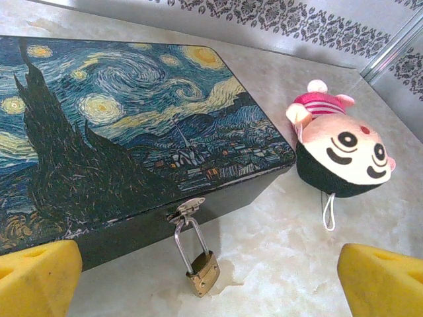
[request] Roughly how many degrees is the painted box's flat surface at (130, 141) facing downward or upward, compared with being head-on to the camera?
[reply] 40° up
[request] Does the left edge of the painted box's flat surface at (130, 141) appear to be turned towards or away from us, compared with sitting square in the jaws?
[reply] towards
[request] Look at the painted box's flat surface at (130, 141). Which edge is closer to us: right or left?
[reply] left
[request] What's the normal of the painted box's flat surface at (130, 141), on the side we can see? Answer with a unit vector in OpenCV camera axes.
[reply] (0.36, -0.59, -0.72)
